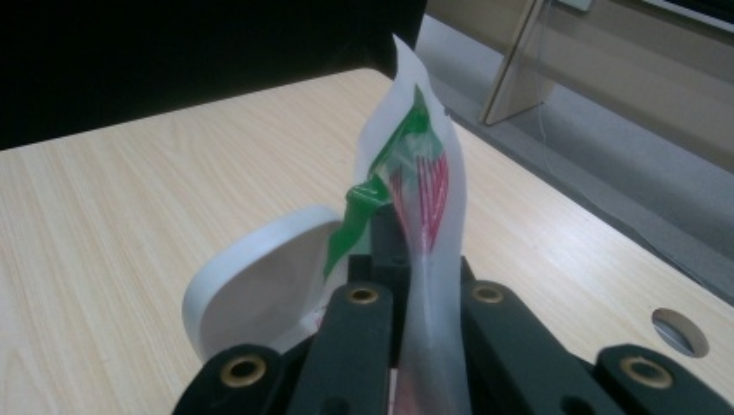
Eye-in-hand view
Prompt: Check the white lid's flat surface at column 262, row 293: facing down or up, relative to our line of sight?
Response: Down.

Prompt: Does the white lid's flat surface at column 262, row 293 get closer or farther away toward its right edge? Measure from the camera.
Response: Farther away.

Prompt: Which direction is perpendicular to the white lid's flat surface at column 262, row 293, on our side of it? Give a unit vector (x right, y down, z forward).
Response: (0.72, 0.58, -0.37)

